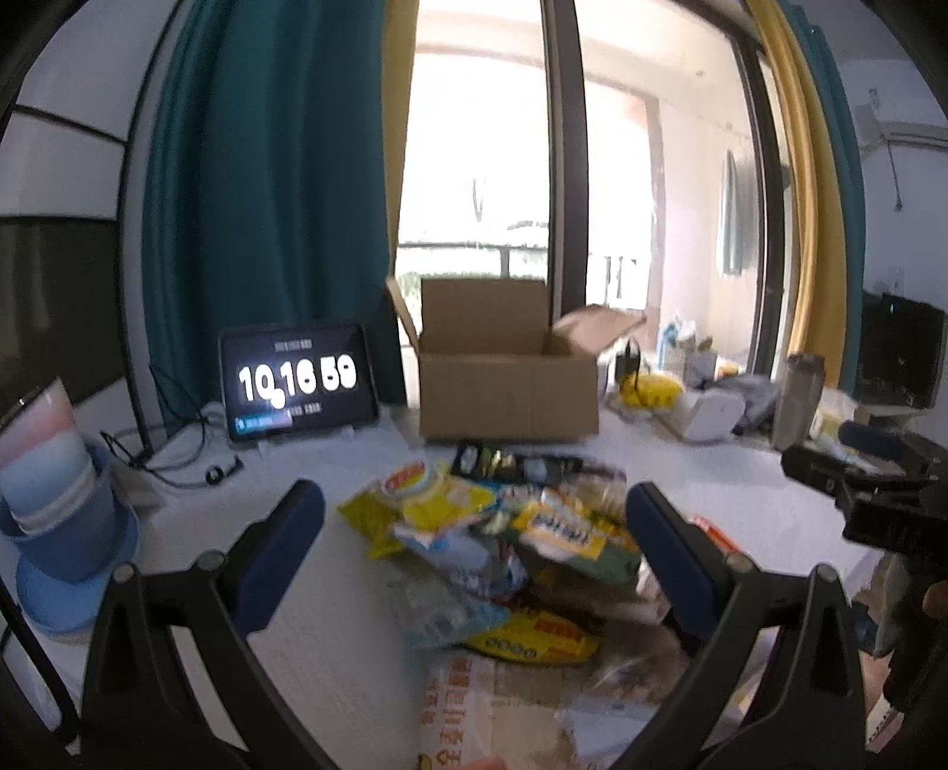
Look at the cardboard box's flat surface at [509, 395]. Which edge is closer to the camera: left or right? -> Left
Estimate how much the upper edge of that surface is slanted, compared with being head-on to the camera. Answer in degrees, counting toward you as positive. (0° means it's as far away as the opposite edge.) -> 0
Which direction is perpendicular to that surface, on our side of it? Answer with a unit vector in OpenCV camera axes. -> [0.14, -0.03, -0.99]
